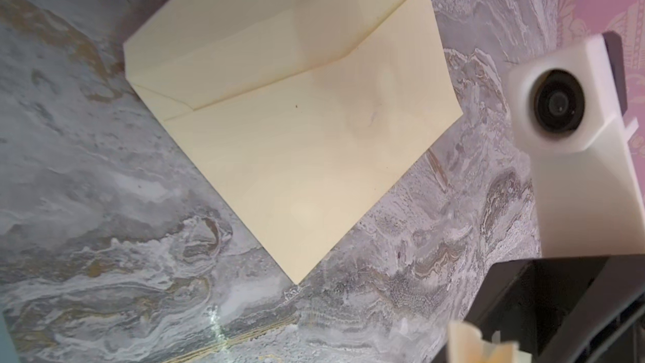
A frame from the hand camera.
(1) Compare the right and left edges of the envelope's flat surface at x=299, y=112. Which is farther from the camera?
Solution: Right.
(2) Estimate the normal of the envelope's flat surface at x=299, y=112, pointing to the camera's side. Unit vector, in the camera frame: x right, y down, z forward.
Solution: [0.59, -0.02, -0.81]
